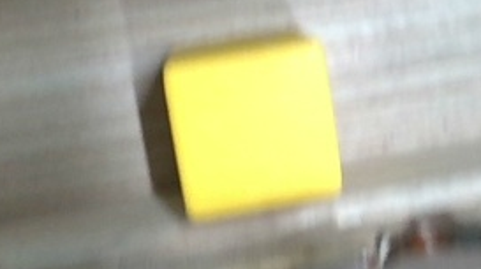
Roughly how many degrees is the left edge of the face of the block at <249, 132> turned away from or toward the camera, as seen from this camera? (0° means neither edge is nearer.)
3 deg toward.
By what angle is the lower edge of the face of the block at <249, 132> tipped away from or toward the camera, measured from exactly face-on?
13 deg away.
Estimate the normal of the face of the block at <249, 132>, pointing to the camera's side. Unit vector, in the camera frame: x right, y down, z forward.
x=0.04, y=0.22, z=-0.97
